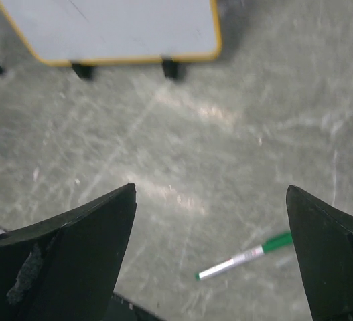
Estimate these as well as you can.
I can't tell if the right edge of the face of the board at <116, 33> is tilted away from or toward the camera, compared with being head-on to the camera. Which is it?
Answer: Toward.
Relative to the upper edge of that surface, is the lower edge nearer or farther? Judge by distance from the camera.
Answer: Farther.
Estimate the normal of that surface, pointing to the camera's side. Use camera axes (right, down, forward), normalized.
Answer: (-0.34, 0.72, -0.60)
